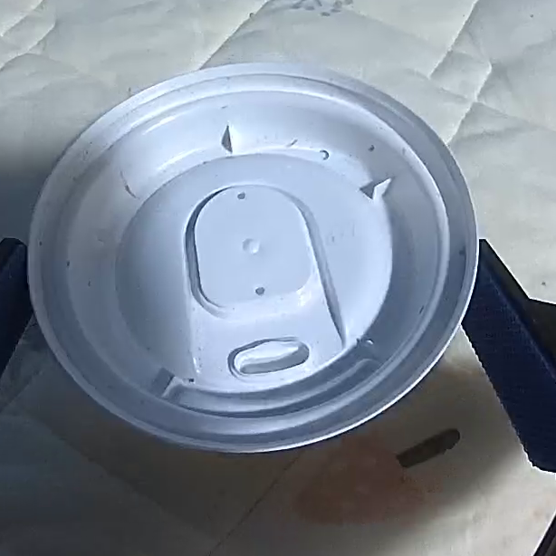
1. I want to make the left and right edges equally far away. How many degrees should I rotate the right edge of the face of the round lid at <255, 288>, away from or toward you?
turn it 7 degrees away from me
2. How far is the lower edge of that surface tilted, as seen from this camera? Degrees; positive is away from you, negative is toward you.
-22
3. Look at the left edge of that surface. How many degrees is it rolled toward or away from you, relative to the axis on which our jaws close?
8 degrees away
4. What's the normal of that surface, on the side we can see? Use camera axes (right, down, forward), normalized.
x=-0.08, y=-0.38, z=-0.92
